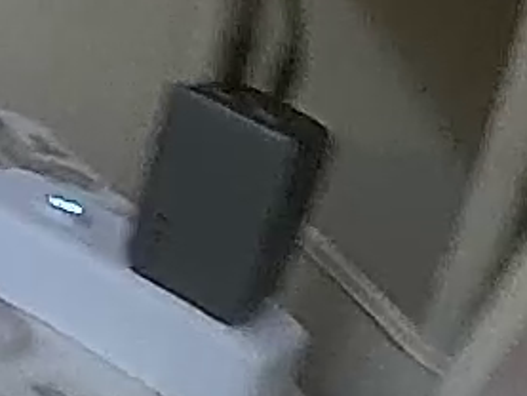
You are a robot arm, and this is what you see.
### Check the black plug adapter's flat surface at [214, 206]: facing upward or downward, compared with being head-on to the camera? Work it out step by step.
Normal (right, down, forward): (-0.25, 0.24, -0.94)
Result: Downward.

